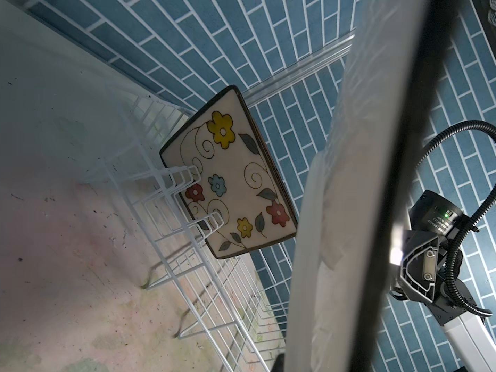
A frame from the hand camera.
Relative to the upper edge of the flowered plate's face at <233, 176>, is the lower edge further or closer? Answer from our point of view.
further
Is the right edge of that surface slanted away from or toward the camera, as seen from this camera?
toward the camera
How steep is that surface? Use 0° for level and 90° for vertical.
72 degrees
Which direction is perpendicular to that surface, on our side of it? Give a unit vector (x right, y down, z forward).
x=-0.50, y=0.31, z=-0.81
